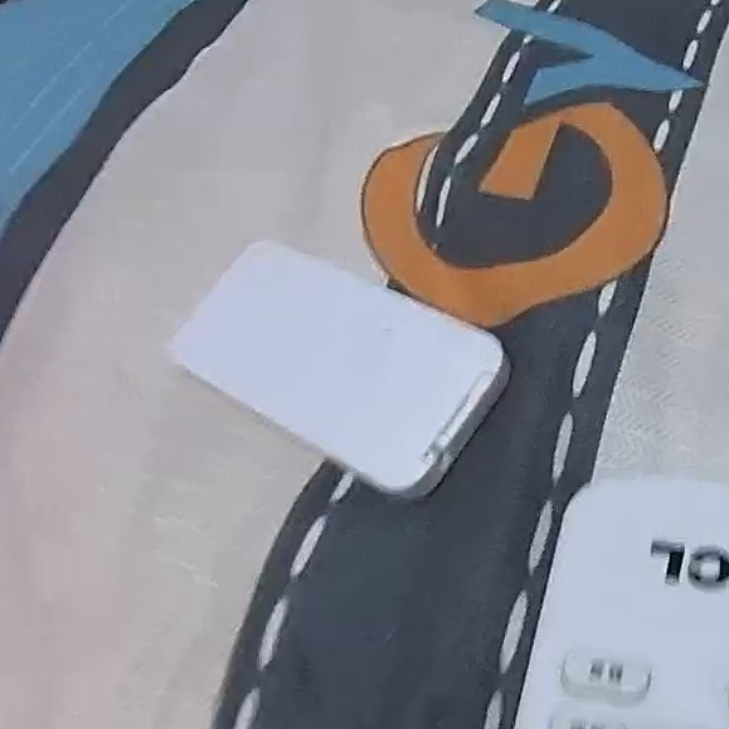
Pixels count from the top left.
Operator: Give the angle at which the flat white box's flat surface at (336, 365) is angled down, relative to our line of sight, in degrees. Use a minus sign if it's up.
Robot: -39
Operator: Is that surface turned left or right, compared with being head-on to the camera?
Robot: Left.
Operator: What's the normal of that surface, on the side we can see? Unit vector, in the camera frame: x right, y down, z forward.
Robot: x=-0.30, y=-0.60, z=-0.74
